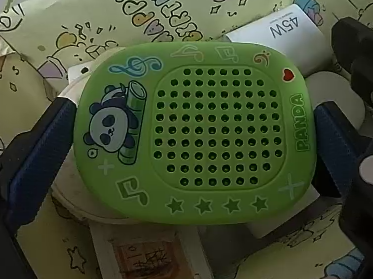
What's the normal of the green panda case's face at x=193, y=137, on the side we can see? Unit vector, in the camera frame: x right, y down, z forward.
(-0.02, -0.24, -0.97)

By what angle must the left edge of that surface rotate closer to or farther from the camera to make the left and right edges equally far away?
0°

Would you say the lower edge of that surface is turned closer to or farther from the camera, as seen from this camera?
Closer to the camera

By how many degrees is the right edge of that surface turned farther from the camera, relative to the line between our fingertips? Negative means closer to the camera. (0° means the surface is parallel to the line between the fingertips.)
-1

